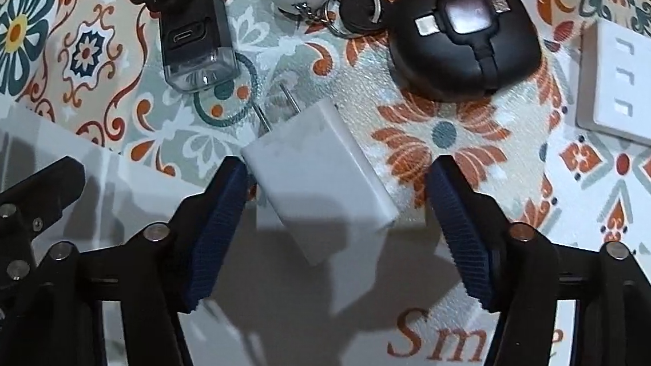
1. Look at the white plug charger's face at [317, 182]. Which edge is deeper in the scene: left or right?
the left edge
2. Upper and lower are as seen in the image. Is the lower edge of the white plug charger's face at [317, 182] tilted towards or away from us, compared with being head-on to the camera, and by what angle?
3° away from us
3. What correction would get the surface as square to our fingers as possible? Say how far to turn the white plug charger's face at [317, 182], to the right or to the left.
turn it 6° to the right
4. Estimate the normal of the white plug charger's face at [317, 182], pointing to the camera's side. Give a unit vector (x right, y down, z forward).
[-0.12, 0.05, -0.99]
